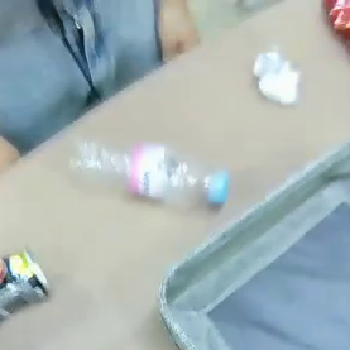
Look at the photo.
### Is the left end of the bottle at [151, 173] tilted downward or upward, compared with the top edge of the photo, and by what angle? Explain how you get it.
Ends: left [73, 156]; right [227, 193]
Result: 14 degrees upward

